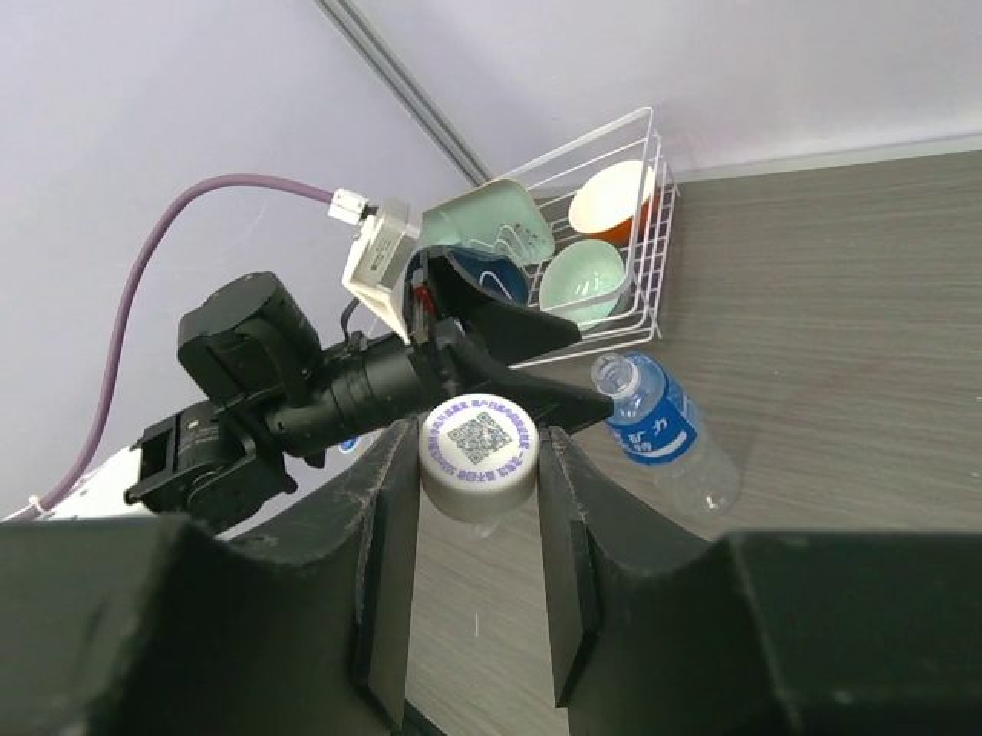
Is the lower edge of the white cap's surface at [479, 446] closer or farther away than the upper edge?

closer

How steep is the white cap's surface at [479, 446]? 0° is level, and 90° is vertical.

37 degrees

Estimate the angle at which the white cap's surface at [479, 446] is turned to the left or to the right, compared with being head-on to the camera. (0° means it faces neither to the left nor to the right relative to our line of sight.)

to the right by 1 degree

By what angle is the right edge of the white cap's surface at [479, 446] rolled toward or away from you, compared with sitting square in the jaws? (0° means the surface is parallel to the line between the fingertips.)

away from me by 2 degrees

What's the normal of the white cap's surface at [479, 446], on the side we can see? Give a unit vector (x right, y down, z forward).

x=0.03, y=-0.67, z=-0.75

